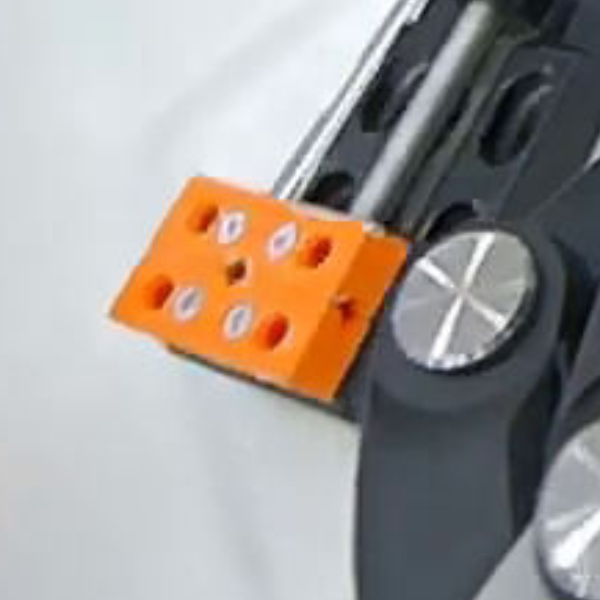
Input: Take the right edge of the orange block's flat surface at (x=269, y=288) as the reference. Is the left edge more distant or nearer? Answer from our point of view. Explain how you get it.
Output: Normal (right, down, forward): [-0.66, -0.30, -0.69]
Result: more distant
